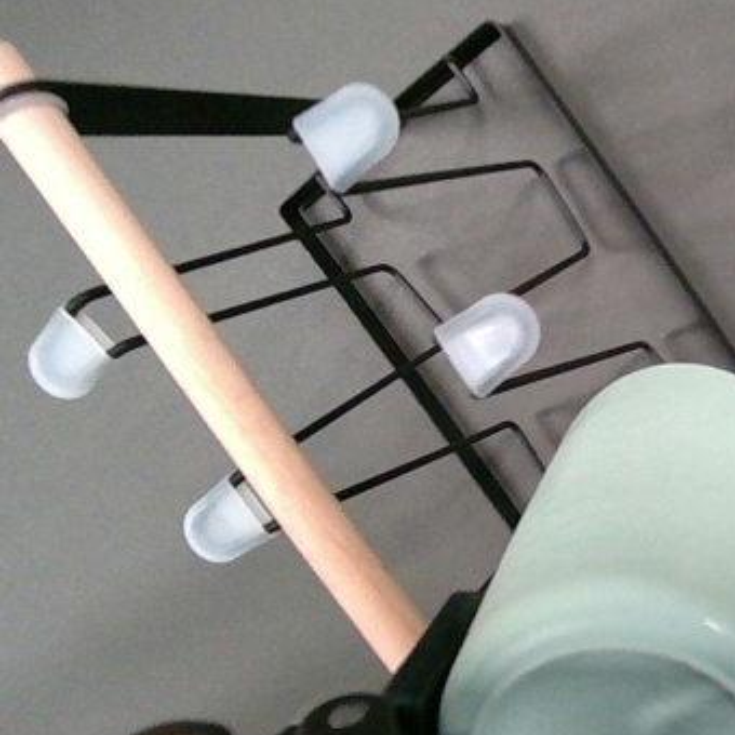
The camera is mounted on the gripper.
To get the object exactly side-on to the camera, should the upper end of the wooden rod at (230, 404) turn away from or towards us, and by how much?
turn it 8° towards us
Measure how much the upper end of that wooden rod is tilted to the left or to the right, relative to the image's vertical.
36° left
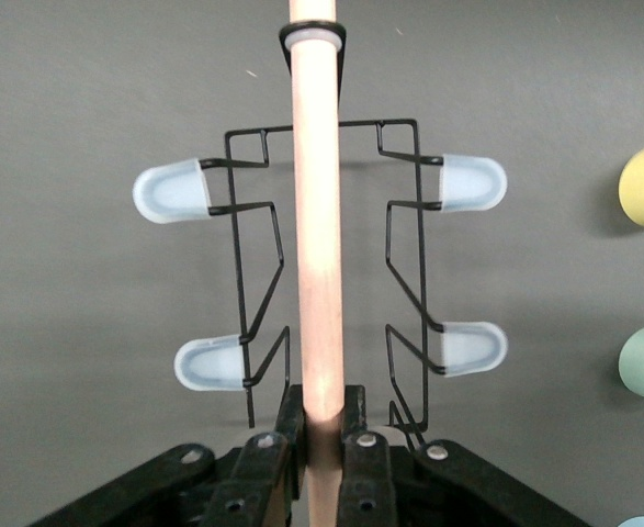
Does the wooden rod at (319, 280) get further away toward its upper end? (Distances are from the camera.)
no
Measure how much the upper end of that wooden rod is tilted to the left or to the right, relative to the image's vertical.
2° left
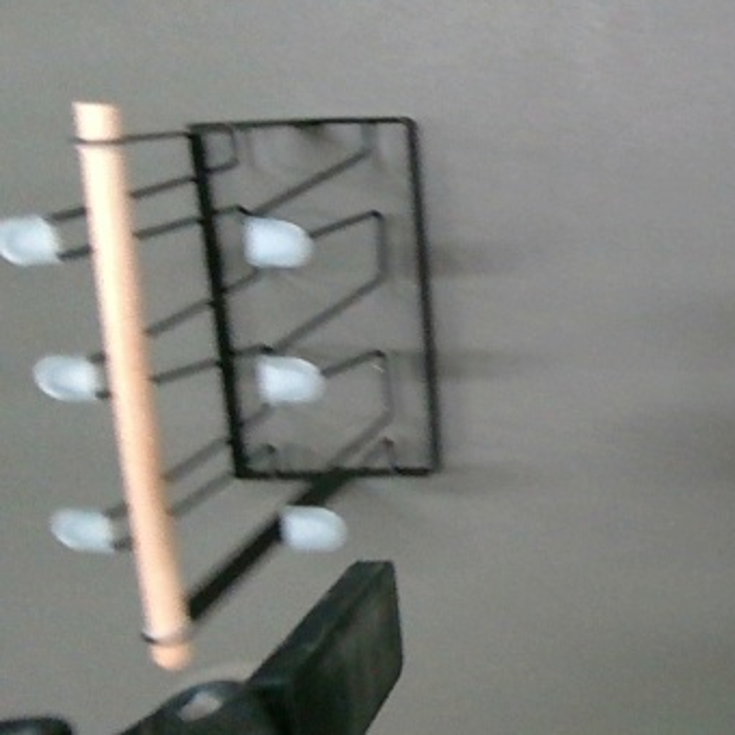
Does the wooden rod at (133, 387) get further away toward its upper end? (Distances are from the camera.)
no
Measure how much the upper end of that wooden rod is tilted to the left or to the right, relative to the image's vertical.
8° left
